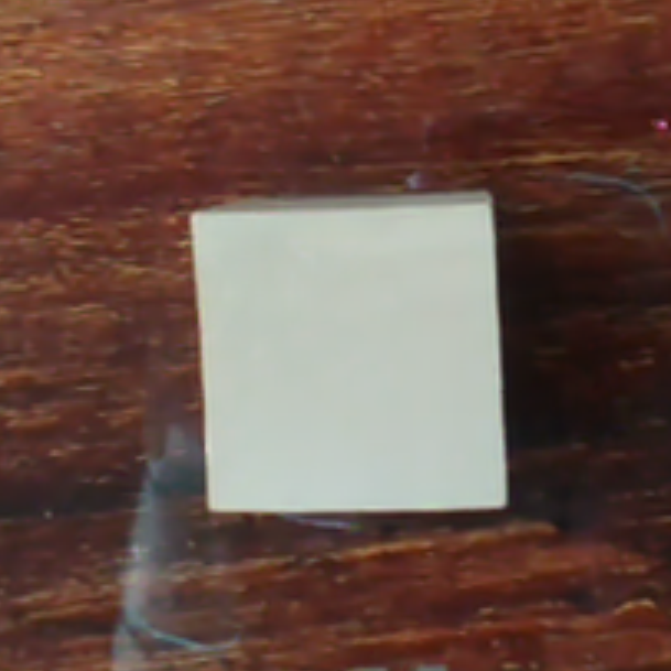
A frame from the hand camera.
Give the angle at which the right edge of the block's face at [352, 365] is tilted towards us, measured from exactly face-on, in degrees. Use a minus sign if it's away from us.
5

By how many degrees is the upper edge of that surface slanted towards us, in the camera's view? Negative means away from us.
8

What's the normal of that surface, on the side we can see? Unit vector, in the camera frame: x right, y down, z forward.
[-0.10, 0.12, -0.99]

